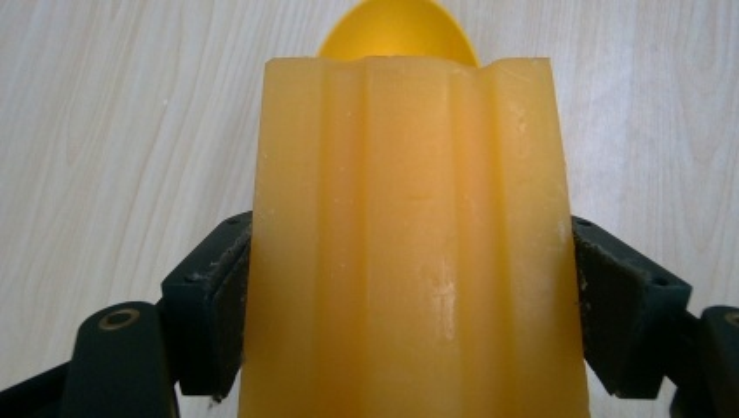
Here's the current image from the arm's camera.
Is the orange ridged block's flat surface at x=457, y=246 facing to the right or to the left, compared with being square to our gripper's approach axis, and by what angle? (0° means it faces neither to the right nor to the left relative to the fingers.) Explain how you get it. Normal (right, down, forward): x=0.04, y=-0.16, z=-0.99
Fingers: x=0.00, y=-0.30, z=0.95
Result: 3° right
